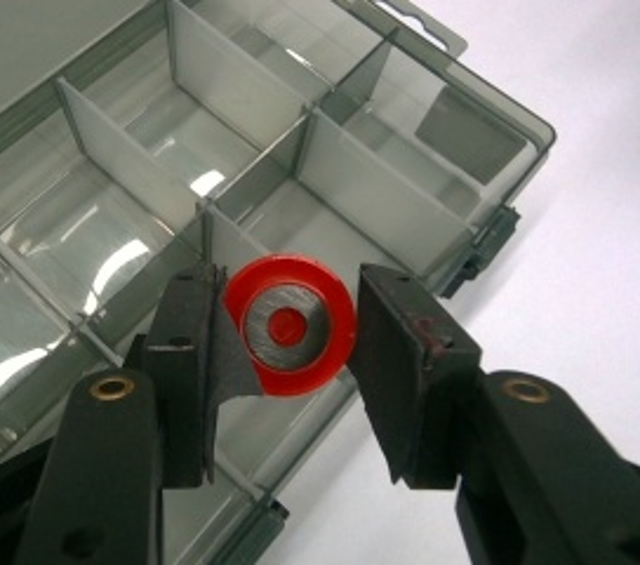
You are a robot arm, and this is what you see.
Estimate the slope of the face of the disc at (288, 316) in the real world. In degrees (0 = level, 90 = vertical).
22 degrees.
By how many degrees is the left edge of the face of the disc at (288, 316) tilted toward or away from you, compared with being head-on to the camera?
Toward by 8 degrees.
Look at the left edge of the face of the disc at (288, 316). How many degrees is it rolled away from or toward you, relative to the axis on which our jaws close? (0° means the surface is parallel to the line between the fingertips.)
Toward by 2 degrees.
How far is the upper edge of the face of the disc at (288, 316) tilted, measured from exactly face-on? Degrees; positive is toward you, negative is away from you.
7
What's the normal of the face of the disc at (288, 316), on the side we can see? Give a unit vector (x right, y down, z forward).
[0.19, 0.05, -0.98]
